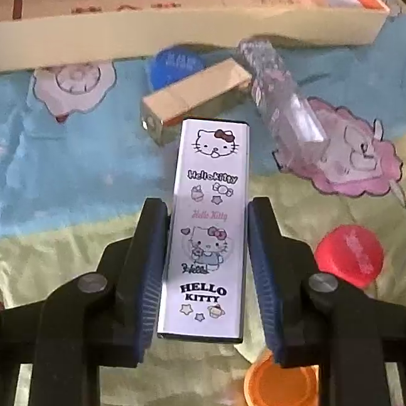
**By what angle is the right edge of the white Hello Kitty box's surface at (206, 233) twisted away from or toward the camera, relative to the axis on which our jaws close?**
away by 6 degrees

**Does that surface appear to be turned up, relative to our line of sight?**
yes

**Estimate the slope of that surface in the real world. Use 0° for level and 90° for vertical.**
9 degrees

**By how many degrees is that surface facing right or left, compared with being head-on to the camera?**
right by 7 degrees

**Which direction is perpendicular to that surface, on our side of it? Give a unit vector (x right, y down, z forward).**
[0.10, -0.36, -0.93]

